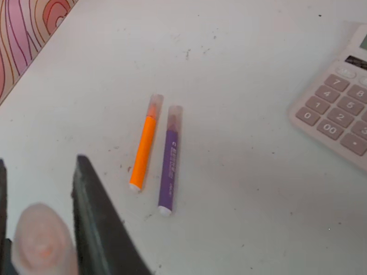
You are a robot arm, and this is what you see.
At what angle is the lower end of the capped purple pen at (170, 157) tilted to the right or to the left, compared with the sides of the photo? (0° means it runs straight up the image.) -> 6 degrees left
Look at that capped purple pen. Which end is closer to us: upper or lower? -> lower
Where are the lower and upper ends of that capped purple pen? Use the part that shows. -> (165, 214) and (175, 105)
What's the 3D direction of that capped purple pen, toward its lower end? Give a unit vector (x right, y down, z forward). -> (-0.14, 0.86, -0.48)
